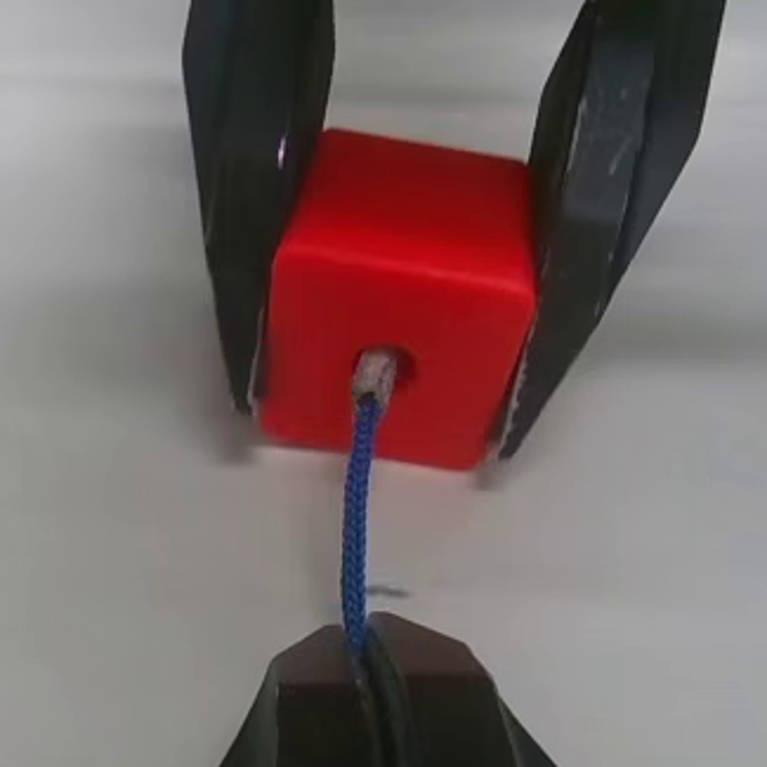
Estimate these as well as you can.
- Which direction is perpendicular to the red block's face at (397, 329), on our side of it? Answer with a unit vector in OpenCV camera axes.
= x=-0.12, y=0.60, z=-0.79
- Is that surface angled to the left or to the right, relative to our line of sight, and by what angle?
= Left by 7 degrees.
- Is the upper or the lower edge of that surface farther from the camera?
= Lower.
